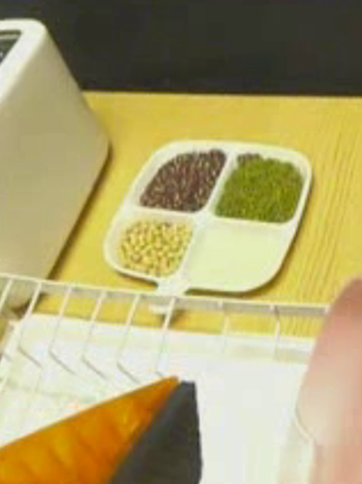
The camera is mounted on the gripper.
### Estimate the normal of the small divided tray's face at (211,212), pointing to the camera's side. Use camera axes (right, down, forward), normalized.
(-0.28, -0.64, -0.72)

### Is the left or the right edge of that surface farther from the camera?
Left.

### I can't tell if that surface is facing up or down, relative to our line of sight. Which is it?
Up.

